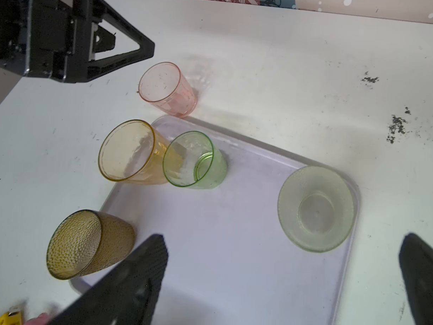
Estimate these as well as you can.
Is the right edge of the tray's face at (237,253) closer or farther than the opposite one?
Closer.
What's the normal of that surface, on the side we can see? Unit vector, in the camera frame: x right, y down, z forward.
(-0.38, -0.26, -0.89)
